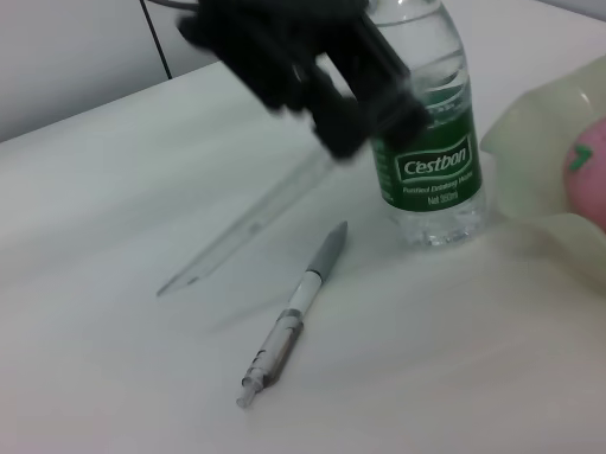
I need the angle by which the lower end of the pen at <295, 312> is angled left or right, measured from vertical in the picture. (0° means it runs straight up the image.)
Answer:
Left by 29 deg
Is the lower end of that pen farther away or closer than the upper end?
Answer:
Closer
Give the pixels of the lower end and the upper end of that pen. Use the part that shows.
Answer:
<243, 408> and <345, 222>
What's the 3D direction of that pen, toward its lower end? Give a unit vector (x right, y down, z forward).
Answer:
(-0.37, 0.61, -0.70)
